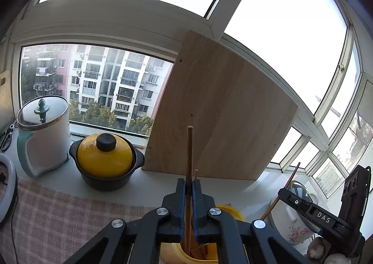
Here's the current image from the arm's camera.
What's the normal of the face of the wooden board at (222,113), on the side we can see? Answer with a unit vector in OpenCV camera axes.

(0.26, 0.46, -0.85)

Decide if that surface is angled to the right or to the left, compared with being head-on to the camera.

right

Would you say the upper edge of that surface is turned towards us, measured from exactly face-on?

yes

